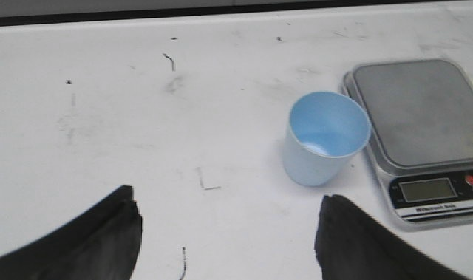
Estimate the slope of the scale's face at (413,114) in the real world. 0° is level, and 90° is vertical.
2°
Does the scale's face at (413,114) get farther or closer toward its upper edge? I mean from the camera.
Farther
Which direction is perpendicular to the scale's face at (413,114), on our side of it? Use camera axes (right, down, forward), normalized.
[0.02, -0.52, -0.86]
